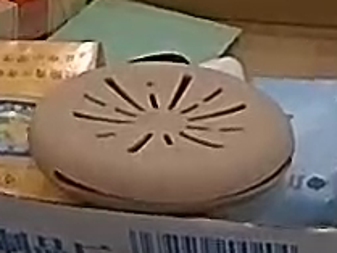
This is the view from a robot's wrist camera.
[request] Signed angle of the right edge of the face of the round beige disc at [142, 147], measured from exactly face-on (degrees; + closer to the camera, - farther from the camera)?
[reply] -2
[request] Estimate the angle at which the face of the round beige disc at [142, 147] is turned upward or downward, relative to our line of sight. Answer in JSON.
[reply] {"direction": "up", "degrees": 58}
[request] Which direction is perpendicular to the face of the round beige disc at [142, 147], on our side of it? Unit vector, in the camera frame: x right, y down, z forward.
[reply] [0.03, -0.86, -0.52]
